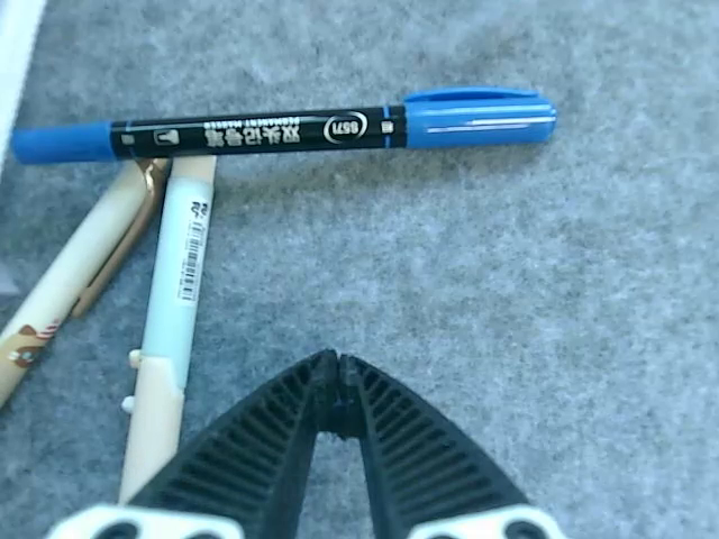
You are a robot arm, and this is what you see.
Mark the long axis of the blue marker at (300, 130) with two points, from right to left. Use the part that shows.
(555, 112) and (13, 151)

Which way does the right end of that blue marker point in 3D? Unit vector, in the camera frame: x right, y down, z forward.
x=1.00, y=-0.09, z=0.03

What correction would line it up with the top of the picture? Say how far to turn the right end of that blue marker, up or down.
turn it down by 4°

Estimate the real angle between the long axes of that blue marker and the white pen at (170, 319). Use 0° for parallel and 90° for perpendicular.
79°

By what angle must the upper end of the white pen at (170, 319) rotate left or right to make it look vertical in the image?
turn it left by 8°

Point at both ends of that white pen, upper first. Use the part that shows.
(195, 152) and (143, 502)

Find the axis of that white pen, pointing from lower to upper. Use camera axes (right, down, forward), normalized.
x=0.10, y=-0.99, z=0.13

